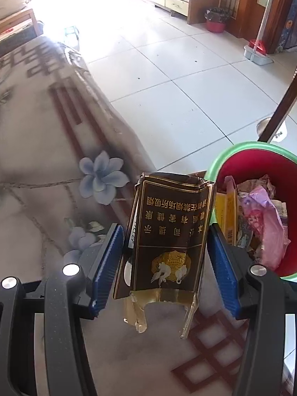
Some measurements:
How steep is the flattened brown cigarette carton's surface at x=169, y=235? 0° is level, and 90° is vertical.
18 deg
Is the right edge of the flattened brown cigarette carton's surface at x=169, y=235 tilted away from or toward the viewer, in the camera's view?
Away from the viewer
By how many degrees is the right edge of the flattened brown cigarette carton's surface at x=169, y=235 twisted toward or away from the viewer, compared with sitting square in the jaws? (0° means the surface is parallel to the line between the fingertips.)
11 deg away from the viewer
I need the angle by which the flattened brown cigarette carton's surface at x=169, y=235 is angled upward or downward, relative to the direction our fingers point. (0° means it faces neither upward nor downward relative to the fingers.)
28 deg upward
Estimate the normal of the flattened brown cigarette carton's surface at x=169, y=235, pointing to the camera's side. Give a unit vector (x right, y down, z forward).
(0.12, -0.11, -0.99)
